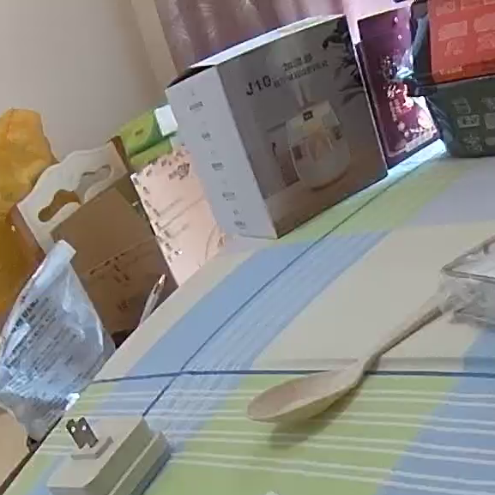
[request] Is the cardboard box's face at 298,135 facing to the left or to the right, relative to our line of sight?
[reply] right
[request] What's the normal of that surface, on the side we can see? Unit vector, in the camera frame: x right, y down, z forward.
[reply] x=0.43, y=0.08, z=-0.90
